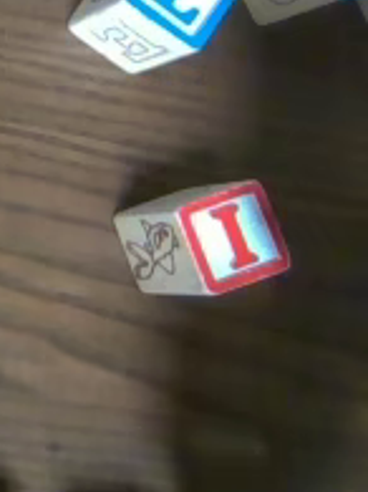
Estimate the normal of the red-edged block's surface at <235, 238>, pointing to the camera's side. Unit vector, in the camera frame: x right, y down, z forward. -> [0.62, -0.05, -0.79]
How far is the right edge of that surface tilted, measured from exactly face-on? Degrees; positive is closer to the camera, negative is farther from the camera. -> -40
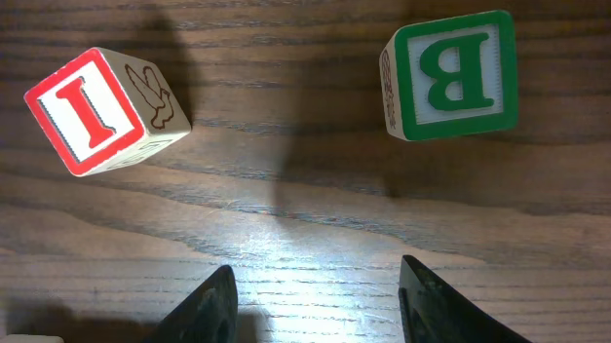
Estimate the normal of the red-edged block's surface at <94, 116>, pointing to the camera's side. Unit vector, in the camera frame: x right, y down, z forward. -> [-0.10, 0.16, -0.98]
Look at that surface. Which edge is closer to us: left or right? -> right
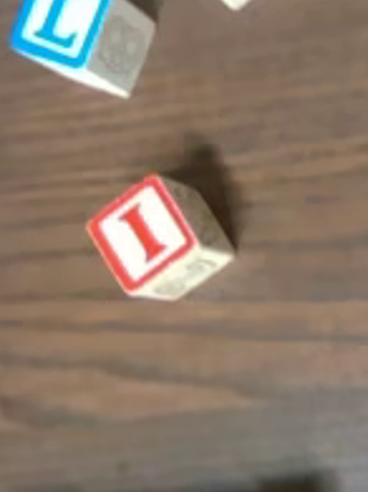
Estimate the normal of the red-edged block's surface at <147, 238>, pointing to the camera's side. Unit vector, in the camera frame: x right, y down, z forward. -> [-0.46, -0.10, -0.88]
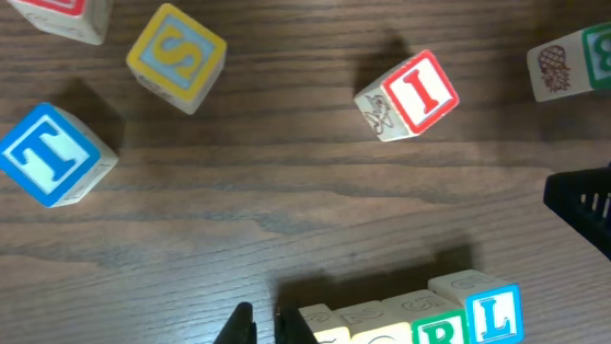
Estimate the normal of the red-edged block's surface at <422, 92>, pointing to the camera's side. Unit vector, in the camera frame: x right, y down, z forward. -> [0.28, -0.01, -0.96]
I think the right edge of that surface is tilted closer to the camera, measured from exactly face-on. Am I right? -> no
